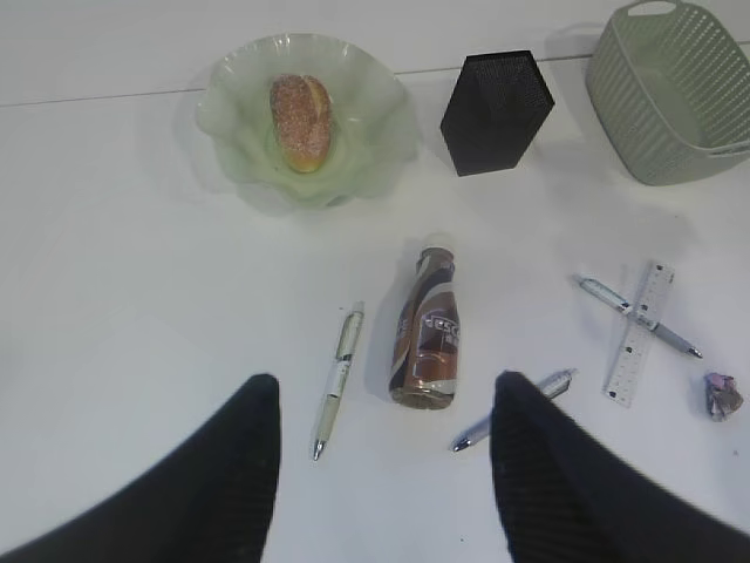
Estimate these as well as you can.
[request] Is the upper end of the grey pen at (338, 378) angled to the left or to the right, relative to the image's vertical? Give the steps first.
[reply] Ends: upper (358, 300); lower (316, 460)
Result: to the right
